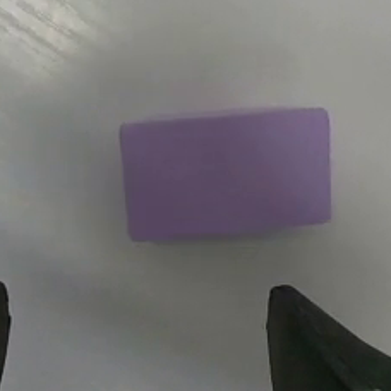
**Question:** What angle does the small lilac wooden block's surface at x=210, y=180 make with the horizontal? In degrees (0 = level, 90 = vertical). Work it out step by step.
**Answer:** Normal (right, down, forward): (0.07, 0.02, -1.00)
Up: (0.16, 0.15, -0.98)
Result: 10 deg

